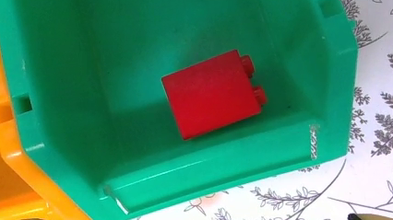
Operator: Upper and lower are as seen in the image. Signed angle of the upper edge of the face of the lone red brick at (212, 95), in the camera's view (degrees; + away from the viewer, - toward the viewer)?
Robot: 6
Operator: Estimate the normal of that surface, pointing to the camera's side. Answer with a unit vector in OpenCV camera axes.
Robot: x=-0.11, y=-0.07, z=-0.99
